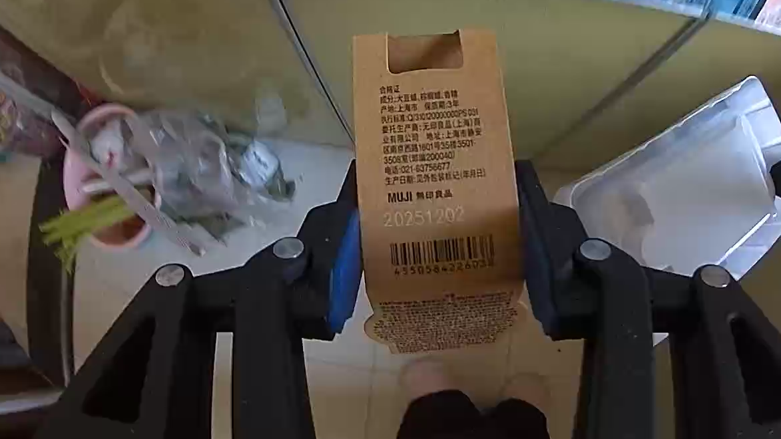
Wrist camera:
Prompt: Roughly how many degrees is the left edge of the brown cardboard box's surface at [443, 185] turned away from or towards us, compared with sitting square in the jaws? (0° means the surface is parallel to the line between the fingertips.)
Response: 2° towards.

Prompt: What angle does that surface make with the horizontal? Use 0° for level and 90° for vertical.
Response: 11°.

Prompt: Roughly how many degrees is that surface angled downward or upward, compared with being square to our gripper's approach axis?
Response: 29° up.

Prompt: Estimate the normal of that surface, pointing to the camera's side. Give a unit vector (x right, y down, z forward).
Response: [-0.08, 0.13, -0.99]

